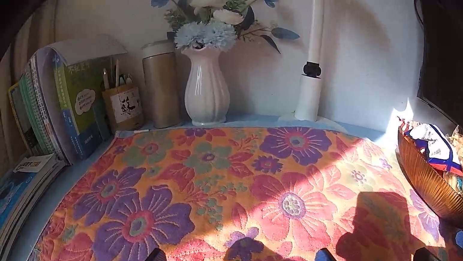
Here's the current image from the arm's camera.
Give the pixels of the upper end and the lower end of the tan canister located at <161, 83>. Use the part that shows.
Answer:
<156, 41> and <169, 126>
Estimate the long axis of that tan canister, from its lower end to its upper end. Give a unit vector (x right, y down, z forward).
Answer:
(-0.03, -0.90, -0.43)
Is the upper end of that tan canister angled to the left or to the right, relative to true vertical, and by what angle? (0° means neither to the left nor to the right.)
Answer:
1° to the left.
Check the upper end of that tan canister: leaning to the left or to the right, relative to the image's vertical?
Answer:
To the left.
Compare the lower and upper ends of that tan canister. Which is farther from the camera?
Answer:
The lower end.
